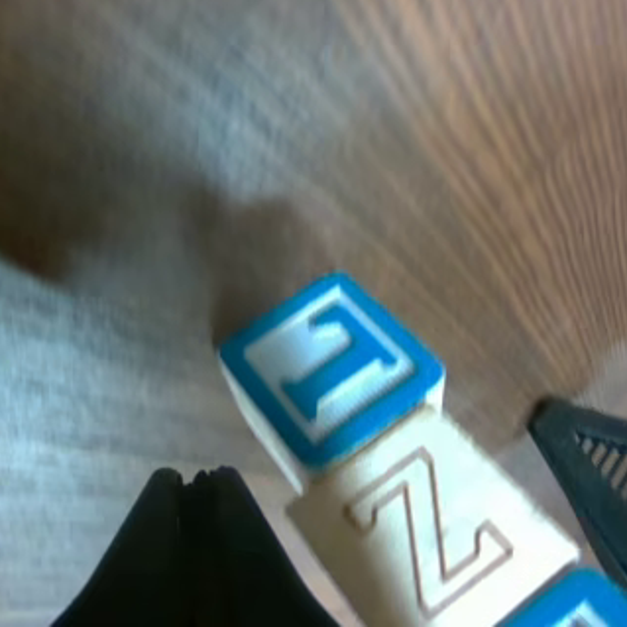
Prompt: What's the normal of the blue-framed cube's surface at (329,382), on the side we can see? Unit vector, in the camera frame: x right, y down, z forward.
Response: x=-0.13, y=-0.54, z=-0.83

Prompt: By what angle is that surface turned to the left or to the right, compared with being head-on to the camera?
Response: Left by 7°.

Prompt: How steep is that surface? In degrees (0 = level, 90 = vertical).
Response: 90°.

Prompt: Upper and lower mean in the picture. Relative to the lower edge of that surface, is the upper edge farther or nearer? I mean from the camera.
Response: Farther.

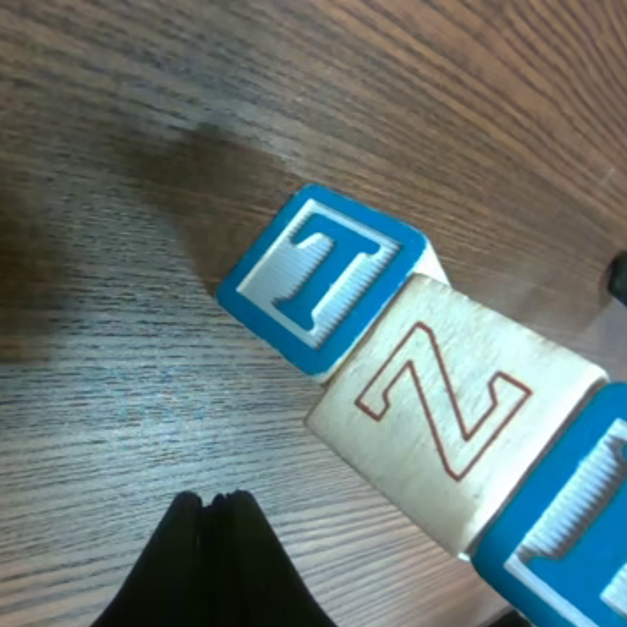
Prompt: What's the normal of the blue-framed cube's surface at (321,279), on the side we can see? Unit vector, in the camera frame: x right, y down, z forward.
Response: x=-0.42, y=-0.41, z=-0.81

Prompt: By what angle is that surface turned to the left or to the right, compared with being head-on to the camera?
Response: Left by 27°.

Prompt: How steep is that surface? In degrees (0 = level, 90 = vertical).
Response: 90°.

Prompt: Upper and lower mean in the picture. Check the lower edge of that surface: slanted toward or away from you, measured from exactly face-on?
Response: Toward.

